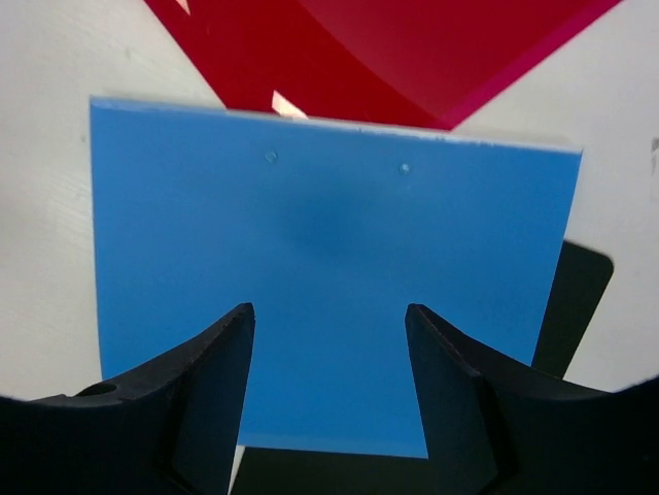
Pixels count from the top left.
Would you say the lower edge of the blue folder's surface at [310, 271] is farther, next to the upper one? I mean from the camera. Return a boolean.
True

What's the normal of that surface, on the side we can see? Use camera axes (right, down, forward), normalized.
[0.03, 0.26, -0.97]

